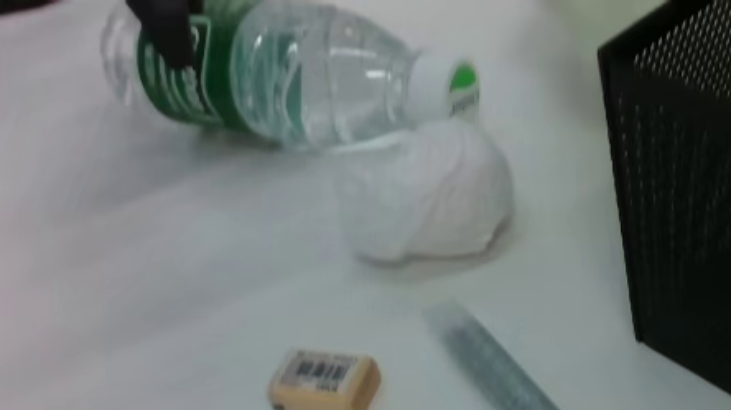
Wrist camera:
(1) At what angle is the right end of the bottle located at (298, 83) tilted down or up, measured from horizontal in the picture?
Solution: Up by 1 degree.
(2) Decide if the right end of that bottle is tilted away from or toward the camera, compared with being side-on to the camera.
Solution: Toward the camera.
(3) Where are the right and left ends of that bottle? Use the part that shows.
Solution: (478, 82) and (104, 86)
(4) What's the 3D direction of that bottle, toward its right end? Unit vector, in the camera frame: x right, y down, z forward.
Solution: x=0.92, y=0.00, z=-0.40
